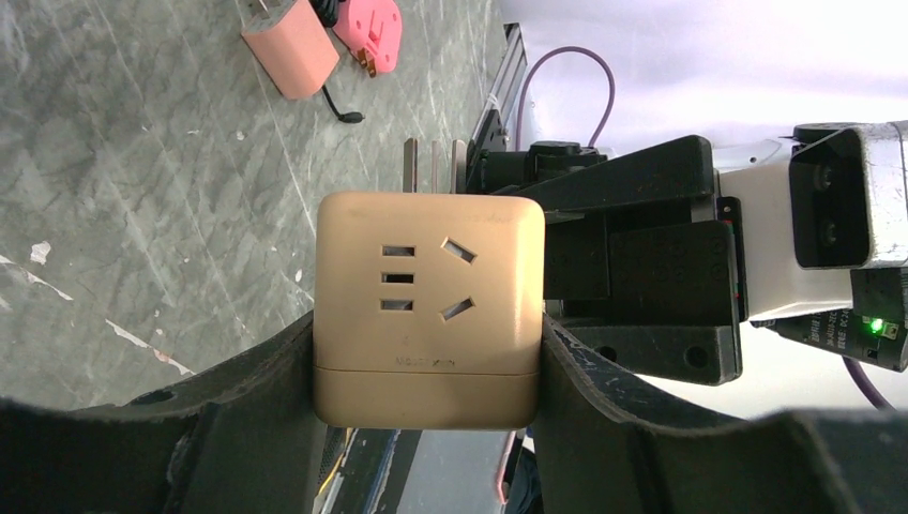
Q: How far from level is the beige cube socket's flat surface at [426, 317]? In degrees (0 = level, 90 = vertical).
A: 64 deg
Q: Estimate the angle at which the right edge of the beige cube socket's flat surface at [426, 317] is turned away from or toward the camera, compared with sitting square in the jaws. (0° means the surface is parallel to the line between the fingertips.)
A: 2 deg away
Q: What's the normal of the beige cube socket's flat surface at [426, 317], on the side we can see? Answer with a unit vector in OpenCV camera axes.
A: (0.04, 0.03, -1.00)
